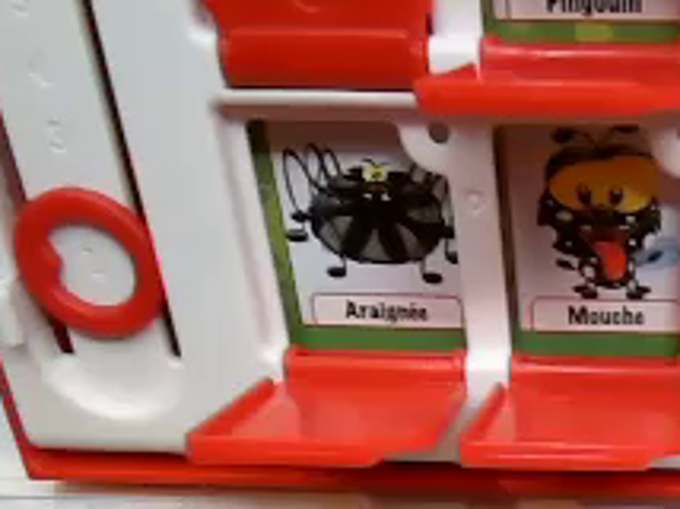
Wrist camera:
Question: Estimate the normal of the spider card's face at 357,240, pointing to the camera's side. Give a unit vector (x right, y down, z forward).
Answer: [-0.33, 0.28, -0.90]

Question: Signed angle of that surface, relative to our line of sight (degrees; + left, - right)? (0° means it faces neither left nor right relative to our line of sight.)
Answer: 19

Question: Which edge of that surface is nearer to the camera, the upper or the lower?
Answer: The upper edge

